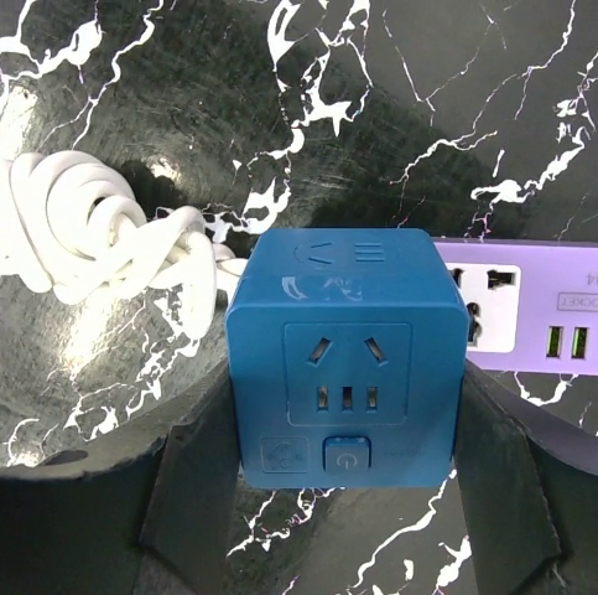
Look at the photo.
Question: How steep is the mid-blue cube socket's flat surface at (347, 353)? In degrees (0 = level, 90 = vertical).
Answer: 11 deg

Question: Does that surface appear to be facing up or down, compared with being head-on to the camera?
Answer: down

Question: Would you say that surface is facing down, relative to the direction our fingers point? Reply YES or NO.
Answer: NO

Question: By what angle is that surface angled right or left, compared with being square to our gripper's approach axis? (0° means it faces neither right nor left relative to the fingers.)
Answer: 0 deg

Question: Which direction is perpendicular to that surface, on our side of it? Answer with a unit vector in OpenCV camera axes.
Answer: (-0.10, 0.34, -0.94)

